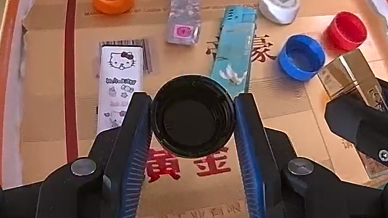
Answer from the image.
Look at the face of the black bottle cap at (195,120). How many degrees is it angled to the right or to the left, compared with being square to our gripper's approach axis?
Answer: 2° right
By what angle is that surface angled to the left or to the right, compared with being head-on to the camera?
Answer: 2° right
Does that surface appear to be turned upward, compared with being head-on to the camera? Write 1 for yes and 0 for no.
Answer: 0
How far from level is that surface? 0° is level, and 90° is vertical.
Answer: 38°
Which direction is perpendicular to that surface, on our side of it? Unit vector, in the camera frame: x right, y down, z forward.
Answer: x=0.03, y=0.20, z=-0.98
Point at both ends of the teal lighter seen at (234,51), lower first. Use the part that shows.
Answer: (228,97) and (240,5)
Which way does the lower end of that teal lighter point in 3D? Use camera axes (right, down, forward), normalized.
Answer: x=-0.18, y=0.89, z=-0.42
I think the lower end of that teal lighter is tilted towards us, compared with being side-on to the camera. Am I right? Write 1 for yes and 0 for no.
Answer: 1
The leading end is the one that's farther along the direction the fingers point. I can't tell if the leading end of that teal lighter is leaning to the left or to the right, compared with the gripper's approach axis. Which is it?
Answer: Right
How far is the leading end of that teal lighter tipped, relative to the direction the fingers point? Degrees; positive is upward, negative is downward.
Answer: 34
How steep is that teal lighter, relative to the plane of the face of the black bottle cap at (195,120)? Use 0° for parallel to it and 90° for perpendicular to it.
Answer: 35°
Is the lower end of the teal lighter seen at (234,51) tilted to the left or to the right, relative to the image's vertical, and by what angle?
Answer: 8° left
